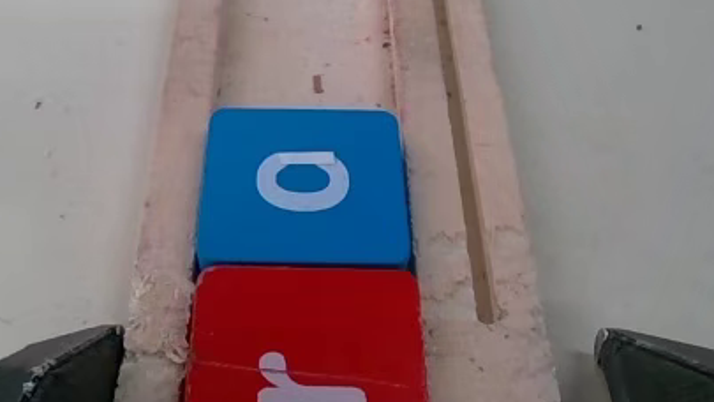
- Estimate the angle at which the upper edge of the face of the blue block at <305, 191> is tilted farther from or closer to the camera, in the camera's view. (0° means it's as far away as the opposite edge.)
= 41 degrees farther from the camera
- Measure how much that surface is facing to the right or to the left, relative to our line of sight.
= 1 degree to the right
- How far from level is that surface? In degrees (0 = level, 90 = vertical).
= 2 degrees
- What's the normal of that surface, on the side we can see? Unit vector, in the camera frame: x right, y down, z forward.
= [0.07, -0.64, -0.76]
